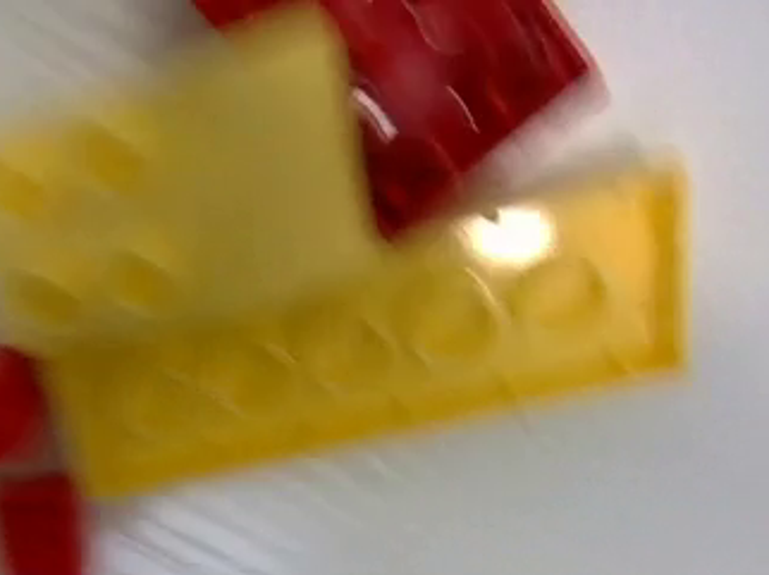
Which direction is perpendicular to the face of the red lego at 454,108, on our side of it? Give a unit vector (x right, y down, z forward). (0.26, 0.28, -0.92)
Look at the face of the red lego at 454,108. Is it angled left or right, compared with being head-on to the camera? right
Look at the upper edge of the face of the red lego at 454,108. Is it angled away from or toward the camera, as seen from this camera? toward
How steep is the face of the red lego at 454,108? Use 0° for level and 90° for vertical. 7 deg
